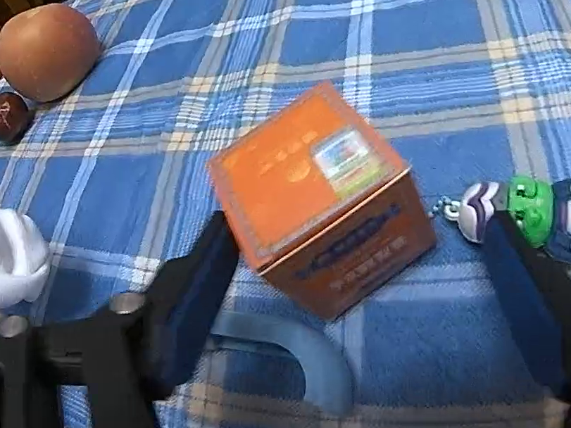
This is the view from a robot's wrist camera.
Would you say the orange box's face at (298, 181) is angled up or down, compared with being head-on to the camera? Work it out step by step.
Normal (right, down, forward): (-0.37, -0.42, -0.83)
Result: Up.
